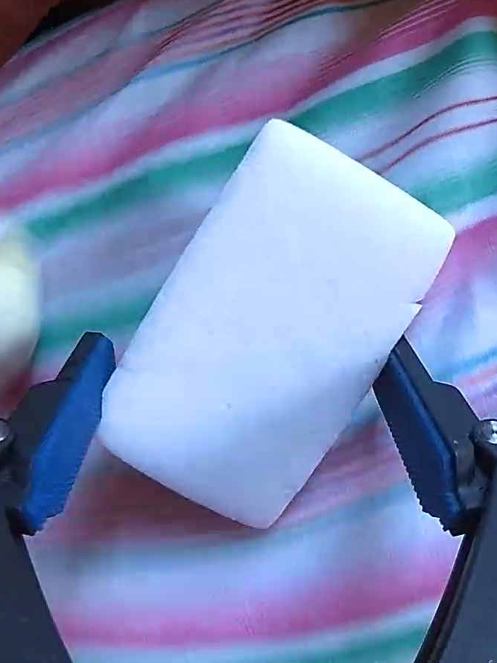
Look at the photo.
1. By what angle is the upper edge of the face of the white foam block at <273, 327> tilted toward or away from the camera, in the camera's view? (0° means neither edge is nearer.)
Toward by 10°
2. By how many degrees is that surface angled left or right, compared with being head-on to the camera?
Right by 3°
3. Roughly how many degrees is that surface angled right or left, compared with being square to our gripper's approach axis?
Left by 1°
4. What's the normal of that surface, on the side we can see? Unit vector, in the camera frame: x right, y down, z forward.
[0.00, 0.17, -0.98]
